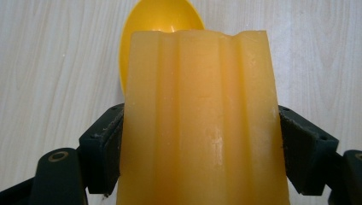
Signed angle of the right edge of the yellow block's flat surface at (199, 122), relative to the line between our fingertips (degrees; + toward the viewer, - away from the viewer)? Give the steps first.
Normal (right, down, forward): (-0.02, -0.21, -0.98)
Line between the fingertips: (1.00, 0.01, 0.00)
Result: 1

